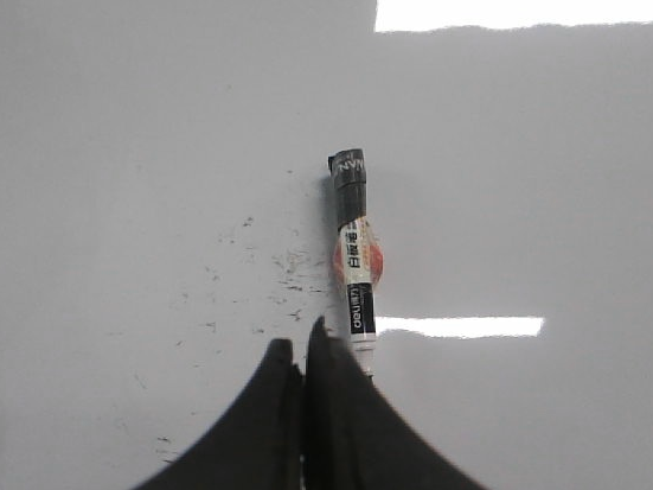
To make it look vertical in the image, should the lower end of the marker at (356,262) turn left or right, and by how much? turn it left by 5°
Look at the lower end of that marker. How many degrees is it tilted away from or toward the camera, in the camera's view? toward the camera by 10°
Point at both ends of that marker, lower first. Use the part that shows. (367,375) and (346,150)
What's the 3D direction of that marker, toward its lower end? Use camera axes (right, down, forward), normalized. (0.08, 0.98, -0.20)
